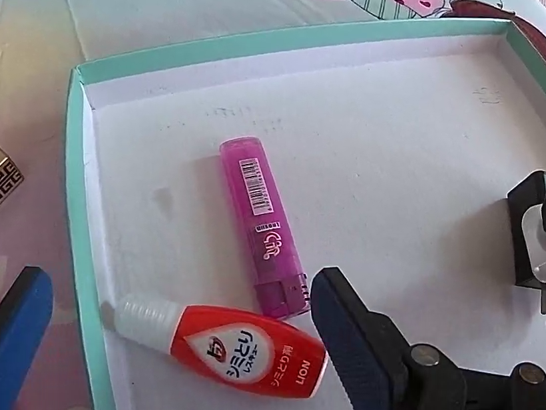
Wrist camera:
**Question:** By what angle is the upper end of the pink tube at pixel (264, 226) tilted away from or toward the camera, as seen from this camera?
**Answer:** Away by 22°.

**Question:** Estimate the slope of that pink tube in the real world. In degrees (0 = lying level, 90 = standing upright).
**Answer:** 1°.

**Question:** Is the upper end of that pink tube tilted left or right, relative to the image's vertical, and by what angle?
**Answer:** Left by 17°.

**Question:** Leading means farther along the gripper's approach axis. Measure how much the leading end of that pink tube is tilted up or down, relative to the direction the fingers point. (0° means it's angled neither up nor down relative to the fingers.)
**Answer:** Up by 42°.

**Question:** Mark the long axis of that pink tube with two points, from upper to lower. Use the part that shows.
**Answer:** (235, 137) and (291, 317)

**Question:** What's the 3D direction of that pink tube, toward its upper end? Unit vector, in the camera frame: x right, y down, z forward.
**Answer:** x=-0.30, y=-0.87, z=0.39

